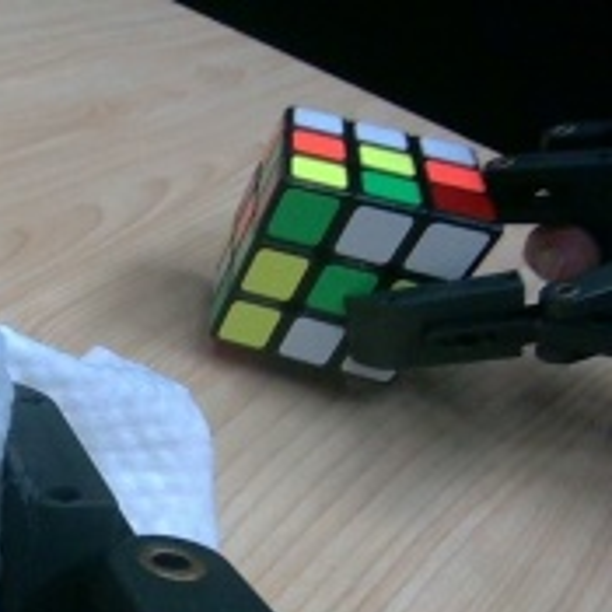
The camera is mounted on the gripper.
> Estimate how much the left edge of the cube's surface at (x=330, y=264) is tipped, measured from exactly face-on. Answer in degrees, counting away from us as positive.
-3
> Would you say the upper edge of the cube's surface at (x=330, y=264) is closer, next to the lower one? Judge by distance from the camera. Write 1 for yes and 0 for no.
1
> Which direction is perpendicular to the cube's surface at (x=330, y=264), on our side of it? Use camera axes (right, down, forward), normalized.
x=0.02, y=0.53, z=-0.85
